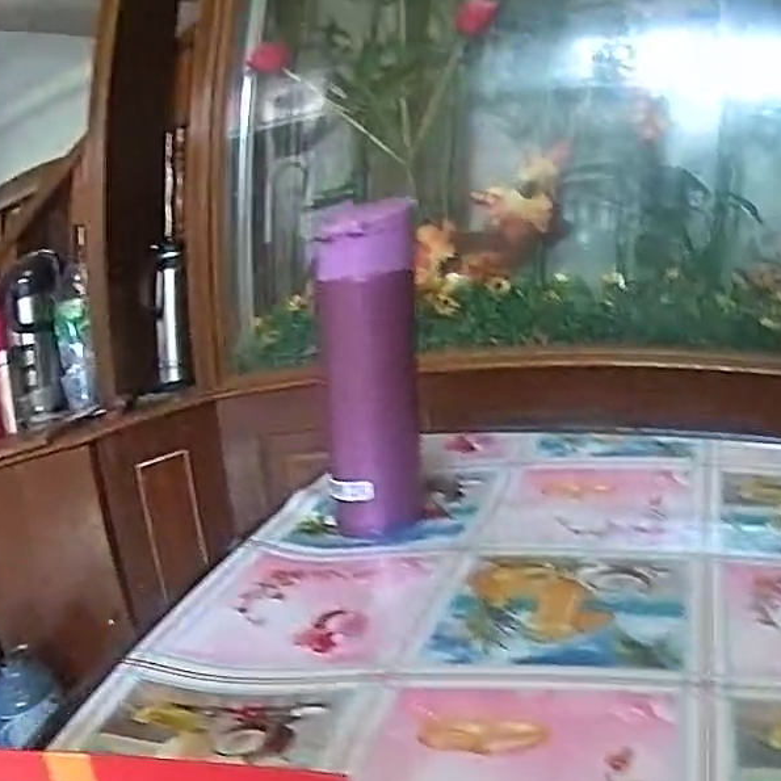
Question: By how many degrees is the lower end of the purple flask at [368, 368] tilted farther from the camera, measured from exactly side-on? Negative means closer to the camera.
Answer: 7

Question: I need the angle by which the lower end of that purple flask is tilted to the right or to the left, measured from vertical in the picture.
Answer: to the right by 4°

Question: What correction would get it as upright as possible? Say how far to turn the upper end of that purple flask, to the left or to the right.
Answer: turn it to the right by 2°

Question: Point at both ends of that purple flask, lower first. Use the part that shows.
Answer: [386, 536] and [360, 203]

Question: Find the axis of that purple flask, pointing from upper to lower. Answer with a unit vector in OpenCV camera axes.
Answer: [0.12, 0.98, 0.15]

